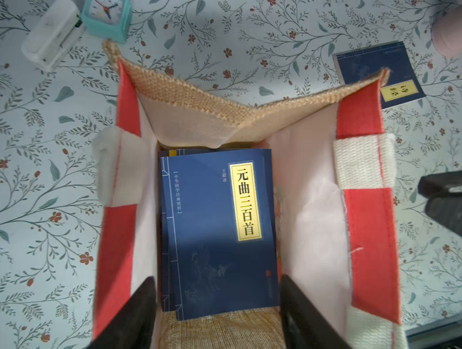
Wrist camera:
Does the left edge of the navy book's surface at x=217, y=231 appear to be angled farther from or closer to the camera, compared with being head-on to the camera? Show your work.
Normal (right, down, forward): (0.21, -0.09, -0.97)
Result: Closer
